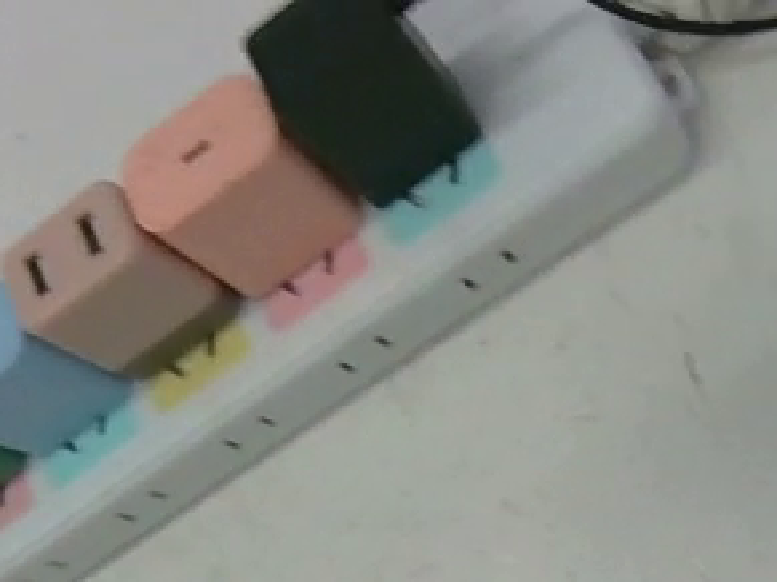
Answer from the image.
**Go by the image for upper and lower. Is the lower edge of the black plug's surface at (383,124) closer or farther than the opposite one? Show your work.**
Normal (right, down, forward): (0.36, 0.72, -0.60)
Result: farther

